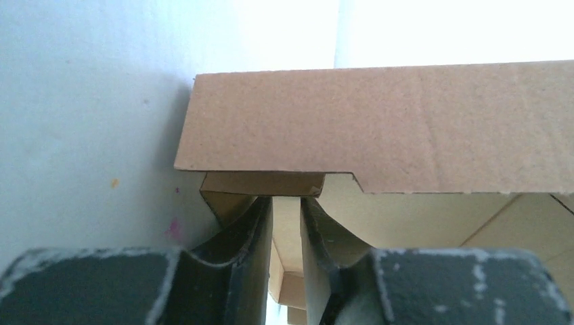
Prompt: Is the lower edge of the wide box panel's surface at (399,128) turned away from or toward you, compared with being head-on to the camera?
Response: Toward.

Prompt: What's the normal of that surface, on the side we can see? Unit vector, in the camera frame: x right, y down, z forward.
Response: [-0.05, -0.37, -0.93]

